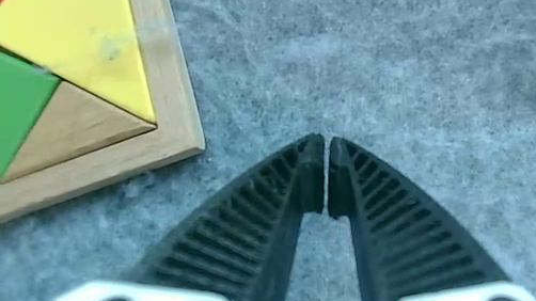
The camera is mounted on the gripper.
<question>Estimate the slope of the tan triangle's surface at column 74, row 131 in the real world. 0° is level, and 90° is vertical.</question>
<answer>2 degrees</answer>
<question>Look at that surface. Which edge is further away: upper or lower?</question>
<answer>the upper edge</answer>
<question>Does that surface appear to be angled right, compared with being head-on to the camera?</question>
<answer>no</answer>
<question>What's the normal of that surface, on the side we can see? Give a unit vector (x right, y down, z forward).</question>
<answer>[-0.22, -0.07, -0.97]</answer>
